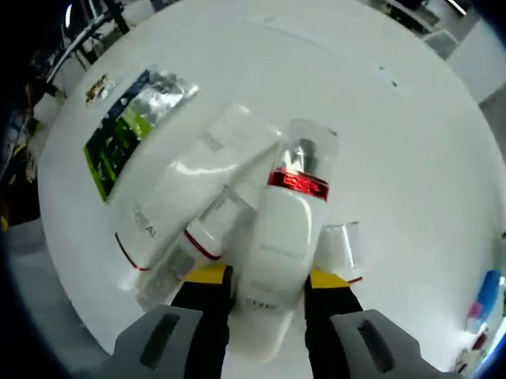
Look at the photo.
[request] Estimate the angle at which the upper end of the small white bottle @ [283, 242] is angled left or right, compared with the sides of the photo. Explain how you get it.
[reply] Ends: upper [306, 120]; lower [250, 358]
Result: 13° right
